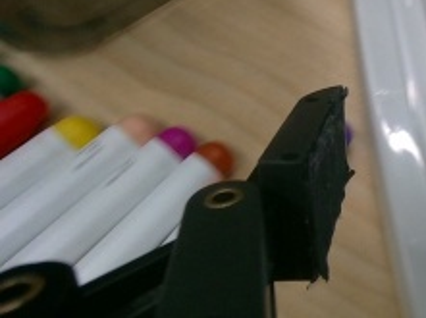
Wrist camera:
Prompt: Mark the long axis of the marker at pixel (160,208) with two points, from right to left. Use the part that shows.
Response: (224,146) and (81,283)

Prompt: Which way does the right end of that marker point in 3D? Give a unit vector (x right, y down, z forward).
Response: x=0.69, y=-0.72, z=0.06

